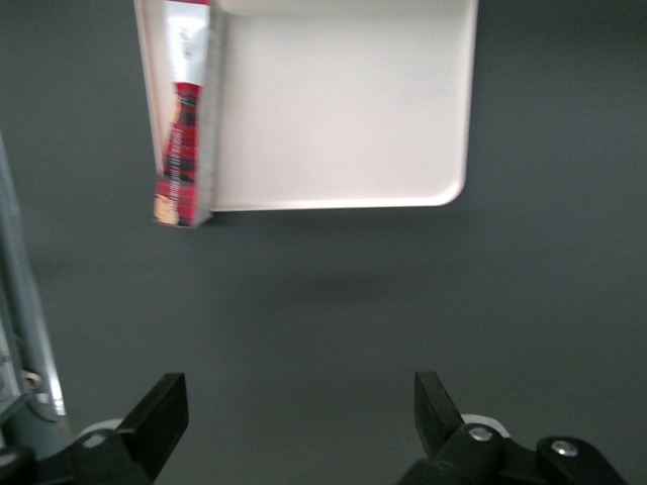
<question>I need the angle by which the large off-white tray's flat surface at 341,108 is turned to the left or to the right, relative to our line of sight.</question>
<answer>3 degrees right</answer>
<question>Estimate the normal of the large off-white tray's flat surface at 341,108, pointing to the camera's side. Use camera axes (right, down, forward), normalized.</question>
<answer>x=0.01, y=0.26, z=-0.96</answer>
